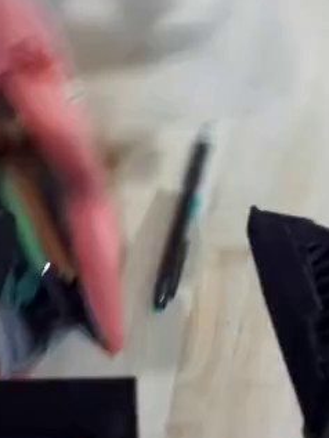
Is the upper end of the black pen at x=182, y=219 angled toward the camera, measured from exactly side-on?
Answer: yes
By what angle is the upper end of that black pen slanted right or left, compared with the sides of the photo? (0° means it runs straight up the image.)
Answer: 14° right
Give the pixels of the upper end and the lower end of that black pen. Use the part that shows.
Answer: x=205, y=129 and x=159, y=311
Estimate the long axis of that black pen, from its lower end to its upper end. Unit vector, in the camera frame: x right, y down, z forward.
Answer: (0.24, -0.96, -0.15)
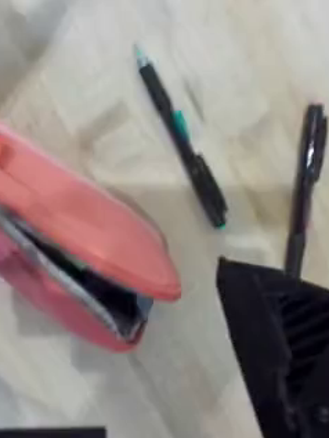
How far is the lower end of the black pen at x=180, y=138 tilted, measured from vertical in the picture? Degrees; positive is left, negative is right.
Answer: -27
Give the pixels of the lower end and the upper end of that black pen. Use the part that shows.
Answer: x=224, y=225 and x=135, y=48
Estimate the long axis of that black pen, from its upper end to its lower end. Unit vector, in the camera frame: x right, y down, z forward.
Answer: (0.45, 0.88, 0.15)
